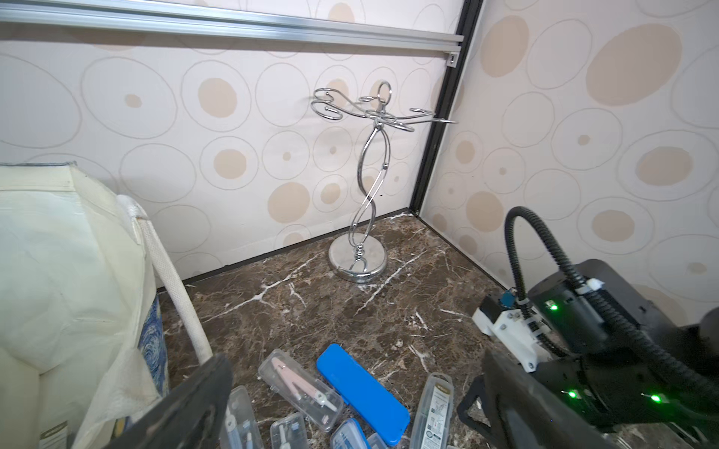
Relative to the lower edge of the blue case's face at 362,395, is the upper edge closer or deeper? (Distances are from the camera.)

Deeper

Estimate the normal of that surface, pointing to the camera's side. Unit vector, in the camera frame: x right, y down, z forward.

x=0.11, y=-0.79, z=-0.61

